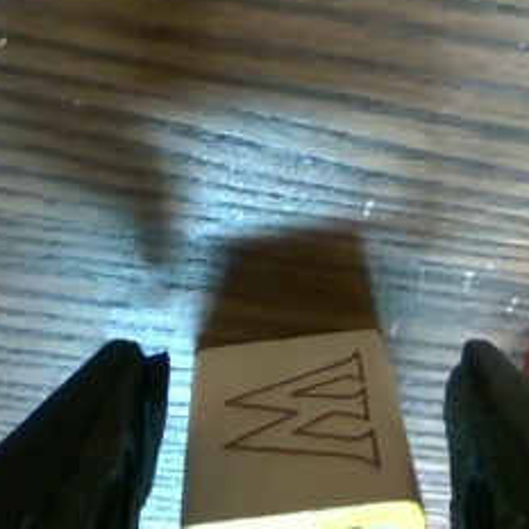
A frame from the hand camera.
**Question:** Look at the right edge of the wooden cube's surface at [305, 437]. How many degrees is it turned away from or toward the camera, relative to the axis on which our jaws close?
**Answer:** 5° toward

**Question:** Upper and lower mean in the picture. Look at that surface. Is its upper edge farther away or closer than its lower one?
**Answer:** Farther away

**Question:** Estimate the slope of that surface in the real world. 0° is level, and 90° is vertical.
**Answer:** 86°

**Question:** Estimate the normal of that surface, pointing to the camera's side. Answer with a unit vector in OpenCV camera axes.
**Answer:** [-0.09, -0.84, -0.53]

